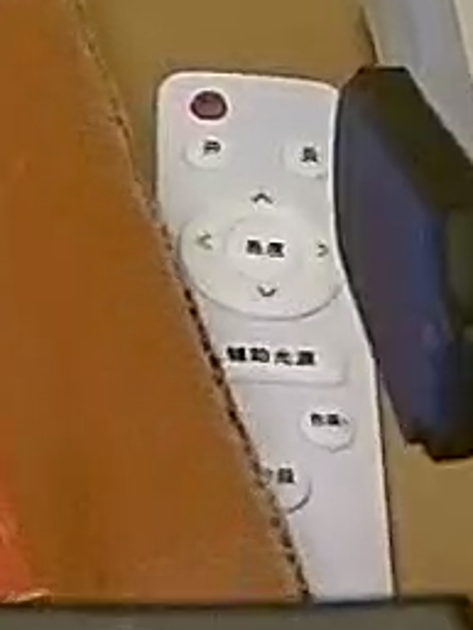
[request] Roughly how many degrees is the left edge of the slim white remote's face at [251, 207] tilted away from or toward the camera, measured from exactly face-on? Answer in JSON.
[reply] {"direction": "toward", "degrees": 16}
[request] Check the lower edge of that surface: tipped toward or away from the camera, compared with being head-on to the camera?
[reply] toward
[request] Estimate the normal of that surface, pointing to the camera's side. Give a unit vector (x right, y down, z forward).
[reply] [0.23, -0.49, -0.84]
